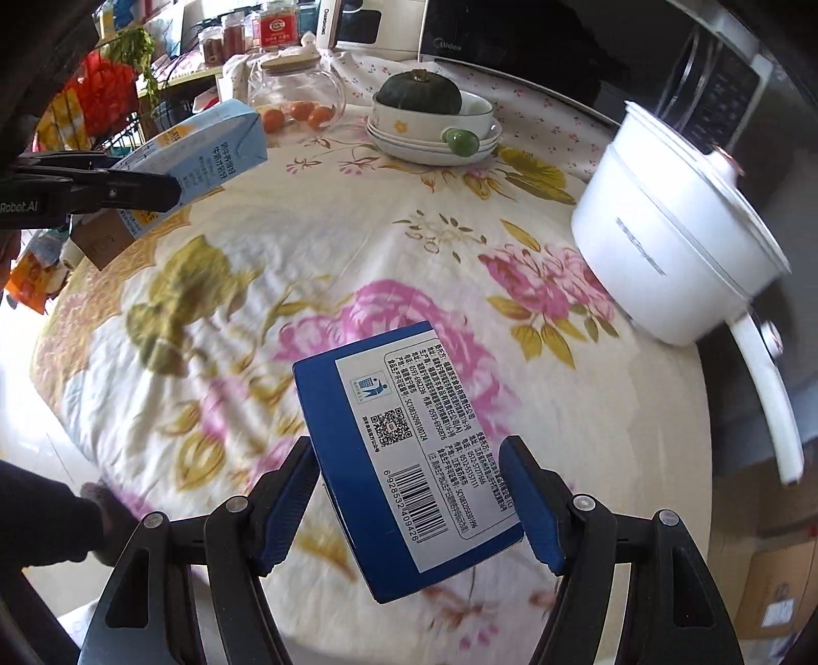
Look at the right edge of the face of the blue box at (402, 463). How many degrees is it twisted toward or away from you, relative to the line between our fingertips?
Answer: away from me by 7°
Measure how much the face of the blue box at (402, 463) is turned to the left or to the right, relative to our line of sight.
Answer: to the right by 5°
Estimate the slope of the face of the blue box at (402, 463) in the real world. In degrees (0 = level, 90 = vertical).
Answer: 0°
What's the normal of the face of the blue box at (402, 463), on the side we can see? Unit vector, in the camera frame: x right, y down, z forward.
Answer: x=0.11, y=-0.51, z=-0.85
